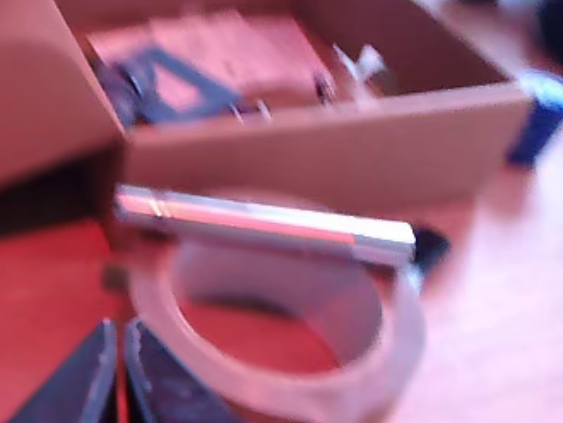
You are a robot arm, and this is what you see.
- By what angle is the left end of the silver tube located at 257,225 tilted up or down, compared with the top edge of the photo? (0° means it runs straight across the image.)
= up by 8 degrees
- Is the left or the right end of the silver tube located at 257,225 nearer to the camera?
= left
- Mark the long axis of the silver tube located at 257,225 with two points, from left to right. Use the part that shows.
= 113,205 and 415,247
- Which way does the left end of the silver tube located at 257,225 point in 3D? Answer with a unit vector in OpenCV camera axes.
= x=-0.97, y=-0.13, z=-0.18
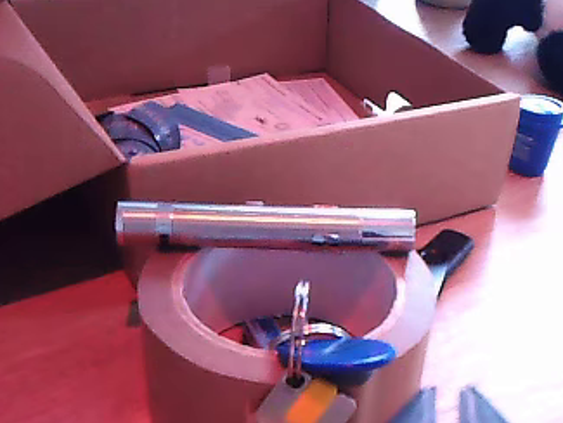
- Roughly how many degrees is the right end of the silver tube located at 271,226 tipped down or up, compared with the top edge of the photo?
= down by 1 degree
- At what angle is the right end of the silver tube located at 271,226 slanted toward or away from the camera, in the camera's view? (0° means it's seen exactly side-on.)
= away by 1 degree
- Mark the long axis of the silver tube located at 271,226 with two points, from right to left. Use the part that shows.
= 415,229 and 115,224
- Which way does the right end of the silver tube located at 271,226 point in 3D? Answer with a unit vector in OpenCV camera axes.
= x=1.00, y=0.02, z=0.03
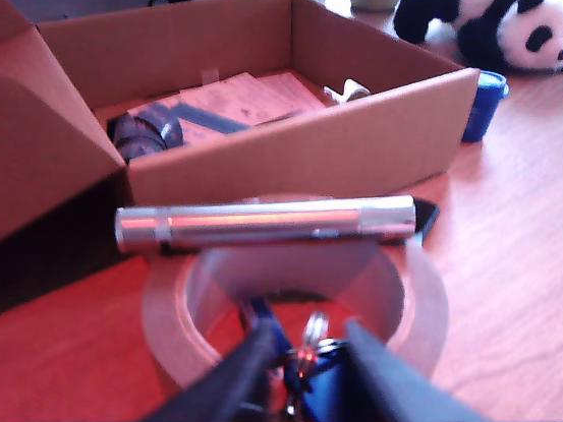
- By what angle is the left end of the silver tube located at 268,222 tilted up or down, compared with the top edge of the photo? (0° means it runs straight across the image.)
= down by 4 degrees
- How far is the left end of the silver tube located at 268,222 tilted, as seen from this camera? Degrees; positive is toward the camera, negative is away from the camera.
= 3
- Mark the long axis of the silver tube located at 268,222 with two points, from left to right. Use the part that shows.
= 115,233 and 415,212
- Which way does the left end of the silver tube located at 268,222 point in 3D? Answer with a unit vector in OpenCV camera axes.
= x=-0.99, y=0.07, z=-0.08
